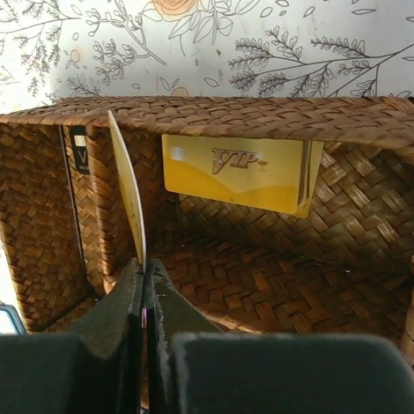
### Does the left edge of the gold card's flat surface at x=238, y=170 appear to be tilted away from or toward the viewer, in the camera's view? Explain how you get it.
Normal (right, down, forward): [-0.43, 0.37, -0.82]
Result: away from the viewer

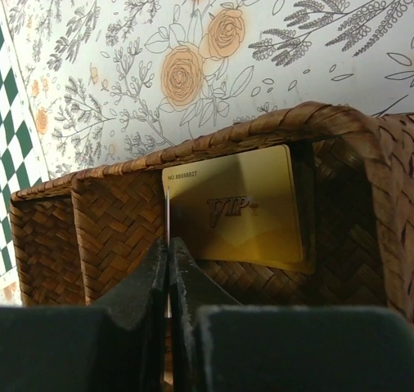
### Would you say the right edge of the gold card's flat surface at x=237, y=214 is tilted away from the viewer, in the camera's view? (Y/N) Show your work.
Normal (right, down, forward): [-0.66, 0.11, -0.74]
Result: N

